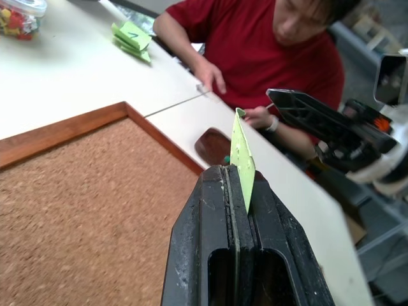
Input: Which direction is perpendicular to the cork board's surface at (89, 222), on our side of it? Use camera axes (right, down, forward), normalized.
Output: x=0.60, y=-0.66, z=-0.46
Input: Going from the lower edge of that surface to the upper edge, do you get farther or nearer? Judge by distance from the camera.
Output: Farther.
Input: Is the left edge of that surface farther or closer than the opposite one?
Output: Closer.
